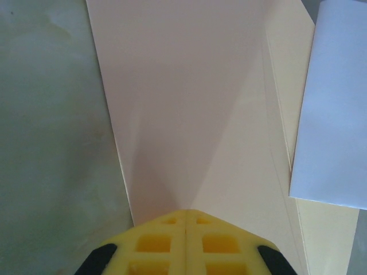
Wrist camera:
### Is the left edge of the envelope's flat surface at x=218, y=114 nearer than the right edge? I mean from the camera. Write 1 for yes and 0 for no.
1

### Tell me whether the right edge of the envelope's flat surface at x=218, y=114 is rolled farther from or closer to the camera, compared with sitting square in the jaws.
Farther from the camera.

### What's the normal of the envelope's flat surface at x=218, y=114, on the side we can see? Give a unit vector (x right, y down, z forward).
(0.56, -0.06, -0.82)

